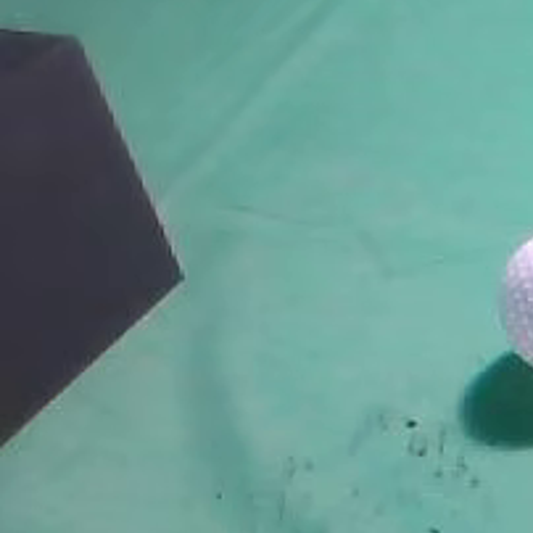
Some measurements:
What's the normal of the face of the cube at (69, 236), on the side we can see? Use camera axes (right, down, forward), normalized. (0.79, 0.12, -0.60)
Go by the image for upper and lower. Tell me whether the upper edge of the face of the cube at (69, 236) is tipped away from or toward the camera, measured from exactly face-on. Toward the camera.
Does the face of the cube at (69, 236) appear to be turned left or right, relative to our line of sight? Right.
